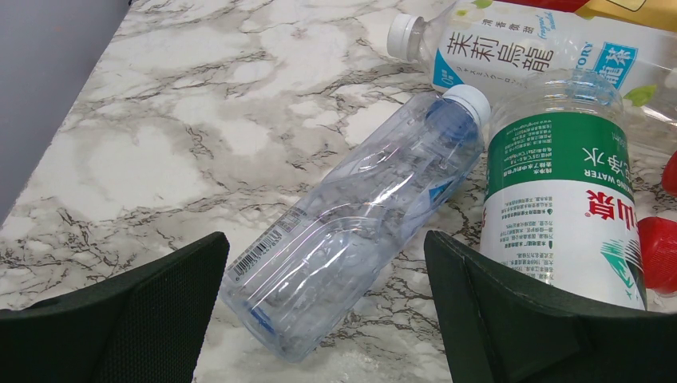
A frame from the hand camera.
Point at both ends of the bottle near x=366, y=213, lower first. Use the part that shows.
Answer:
x=250, y=331 and x=482, y=94
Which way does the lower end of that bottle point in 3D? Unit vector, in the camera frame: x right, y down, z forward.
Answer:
[-0.68, 0.66, -0.32]
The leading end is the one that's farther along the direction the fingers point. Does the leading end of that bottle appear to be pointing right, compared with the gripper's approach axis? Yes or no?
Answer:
yes
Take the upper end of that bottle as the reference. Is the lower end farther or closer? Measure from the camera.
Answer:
closer
